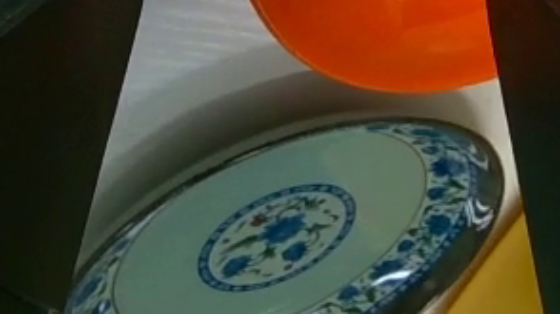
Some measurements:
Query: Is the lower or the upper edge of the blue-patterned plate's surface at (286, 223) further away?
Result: Lower.
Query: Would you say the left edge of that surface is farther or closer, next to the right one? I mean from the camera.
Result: Closer.
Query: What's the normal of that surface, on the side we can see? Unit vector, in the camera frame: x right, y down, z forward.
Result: (0.33, 0.77, -0.54)
